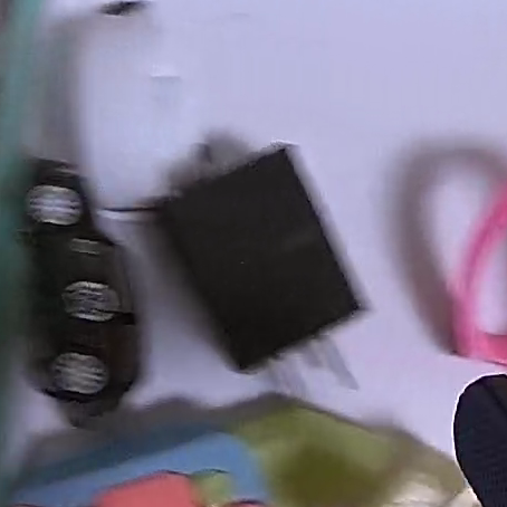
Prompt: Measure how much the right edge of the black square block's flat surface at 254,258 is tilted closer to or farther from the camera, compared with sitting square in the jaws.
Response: closer to the camera by 6°

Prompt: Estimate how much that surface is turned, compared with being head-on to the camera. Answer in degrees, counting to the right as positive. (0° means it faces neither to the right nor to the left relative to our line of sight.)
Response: 2

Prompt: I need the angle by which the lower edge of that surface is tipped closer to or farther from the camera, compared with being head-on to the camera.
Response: closer to the camera by 8°

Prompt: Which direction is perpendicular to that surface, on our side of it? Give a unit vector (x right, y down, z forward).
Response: (0.03, -0.15, -0.99)

